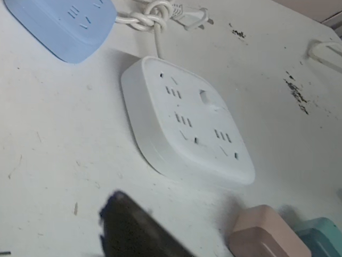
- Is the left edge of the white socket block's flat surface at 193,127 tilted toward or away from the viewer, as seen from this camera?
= Toward
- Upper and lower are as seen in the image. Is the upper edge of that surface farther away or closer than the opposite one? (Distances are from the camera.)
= Farther away
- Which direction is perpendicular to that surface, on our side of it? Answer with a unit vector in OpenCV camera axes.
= x=0.73, y=-0.45, z=-0.52
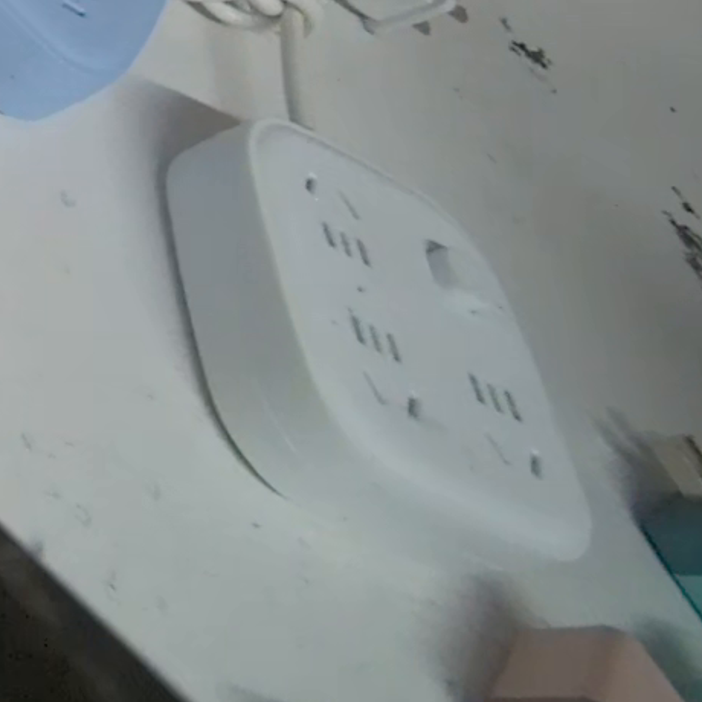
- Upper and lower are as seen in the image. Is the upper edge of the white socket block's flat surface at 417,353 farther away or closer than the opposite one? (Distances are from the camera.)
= Farther away
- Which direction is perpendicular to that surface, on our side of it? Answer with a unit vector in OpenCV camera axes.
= x=0.82, y=-0.33, z=-0.46
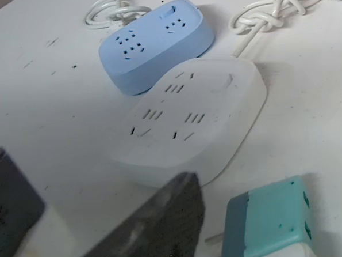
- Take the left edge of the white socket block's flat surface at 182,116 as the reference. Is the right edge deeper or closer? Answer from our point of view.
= Closer
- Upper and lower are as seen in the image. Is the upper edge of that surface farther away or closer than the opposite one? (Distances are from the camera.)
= Farther away
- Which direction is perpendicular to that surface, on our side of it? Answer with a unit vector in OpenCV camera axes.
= x=-0.50, y=-0.65, z=-0.58
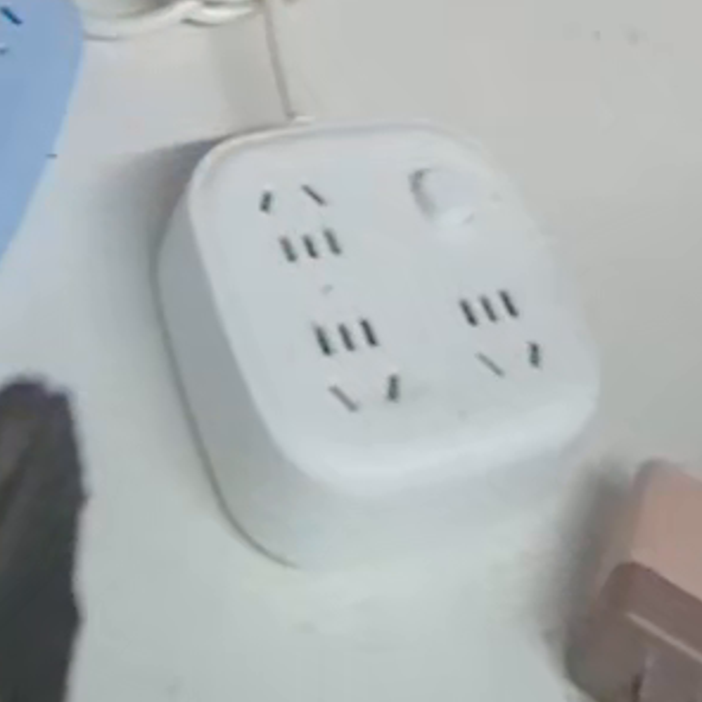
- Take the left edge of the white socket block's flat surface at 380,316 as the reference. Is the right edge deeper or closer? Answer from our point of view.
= Deeper
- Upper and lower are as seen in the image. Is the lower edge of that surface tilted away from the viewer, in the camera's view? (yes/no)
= No
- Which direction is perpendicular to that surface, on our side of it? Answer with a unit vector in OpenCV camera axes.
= x=0.33, y=-0.60, z=-0.73
